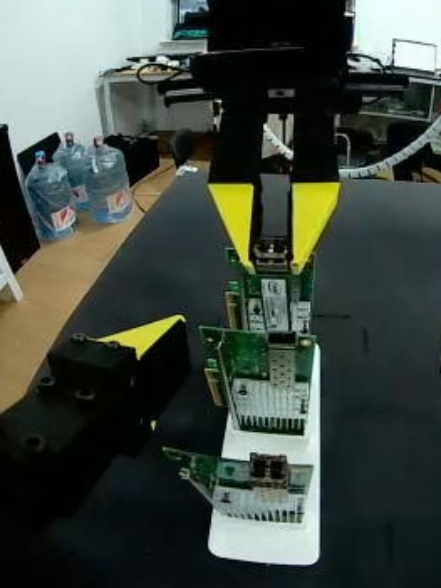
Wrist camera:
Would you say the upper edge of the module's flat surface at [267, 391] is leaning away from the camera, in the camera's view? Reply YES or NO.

NO

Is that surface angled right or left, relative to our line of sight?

left

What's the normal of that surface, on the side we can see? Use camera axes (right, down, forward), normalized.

x=-0.19, y=0.67, z=-0.72

